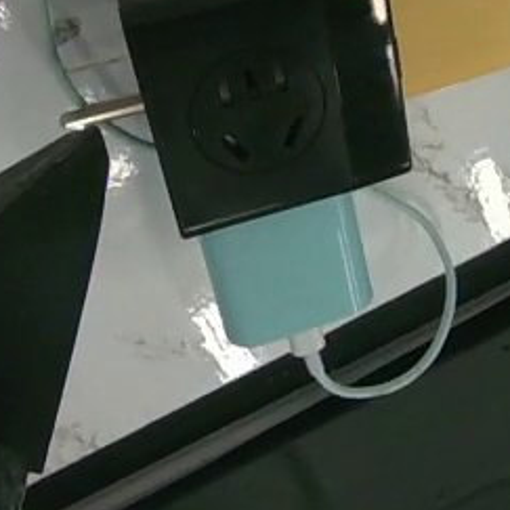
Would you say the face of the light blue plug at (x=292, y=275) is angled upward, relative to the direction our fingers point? yes
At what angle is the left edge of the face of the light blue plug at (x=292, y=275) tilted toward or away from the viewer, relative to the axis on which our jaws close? toward by 14°
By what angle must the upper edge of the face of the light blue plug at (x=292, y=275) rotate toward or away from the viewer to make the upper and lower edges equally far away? turn it away from the viewer by 35°
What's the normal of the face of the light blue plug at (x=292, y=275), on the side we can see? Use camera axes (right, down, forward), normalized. (0.18, 0.55, -0.82)
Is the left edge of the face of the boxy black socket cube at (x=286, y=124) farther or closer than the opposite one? closer
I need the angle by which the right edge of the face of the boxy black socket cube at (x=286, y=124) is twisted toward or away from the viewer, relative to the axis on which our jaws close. away by 15°
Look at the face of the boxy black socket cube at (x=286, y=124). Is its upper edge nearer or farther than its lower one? nearer
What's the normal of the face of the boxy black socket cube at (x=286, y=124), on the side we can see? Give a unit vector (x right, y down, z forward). (0.19, 0.54, -0.82)
